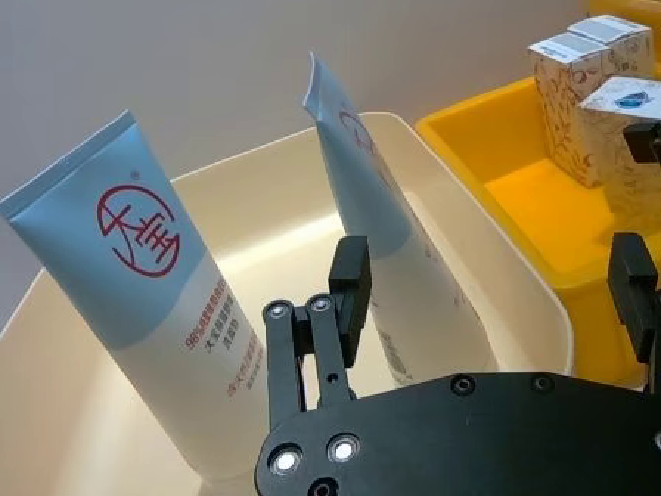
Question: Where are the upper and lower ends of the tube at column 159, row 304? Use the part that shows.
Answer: column 57, row 139 and column 259, row 465

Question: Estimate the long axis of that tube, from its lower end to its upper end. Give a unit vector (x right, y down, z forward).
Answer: x=-0.42, y=-0.84, z=-0.35

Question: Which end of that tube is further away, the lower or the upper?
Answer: Lower.

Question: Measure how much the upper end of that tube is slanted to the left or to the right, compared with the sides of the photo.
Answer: Left by 32°.

